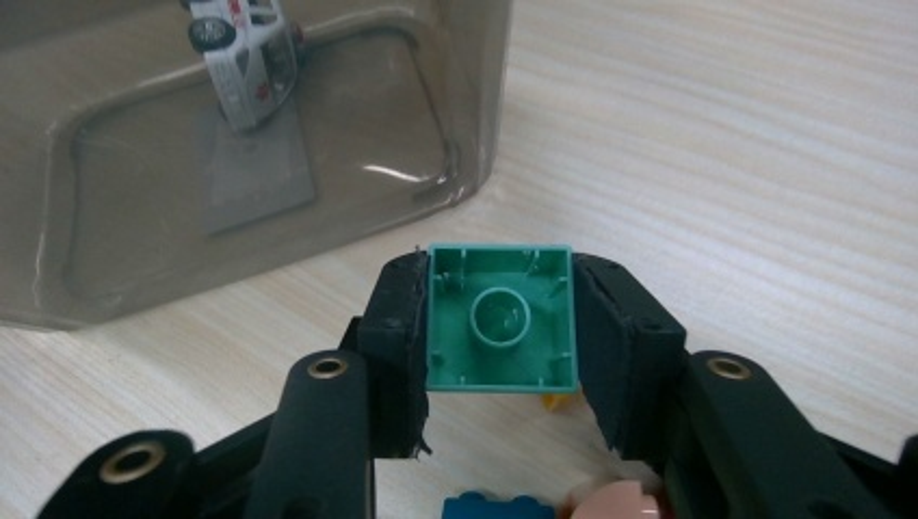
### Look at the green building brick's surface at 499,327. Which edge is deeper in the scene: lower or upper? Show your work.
Normal (right, down, forward): x=-0.09, y=-0.38, z=-0.92
Result: the upper edge

